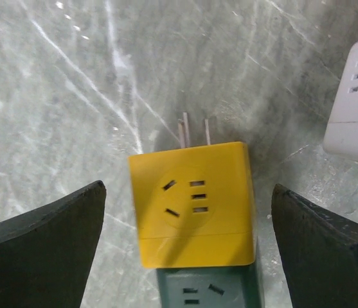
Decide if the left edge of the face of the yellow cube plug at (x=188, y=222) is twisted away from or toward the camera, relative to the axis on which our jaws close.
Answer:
away from the camera
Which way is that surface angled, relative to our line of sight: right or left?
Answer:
left
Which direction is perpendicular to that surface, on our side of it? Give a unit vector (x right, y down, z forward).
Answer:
x=-0.25, y=0.03, z=-0.97
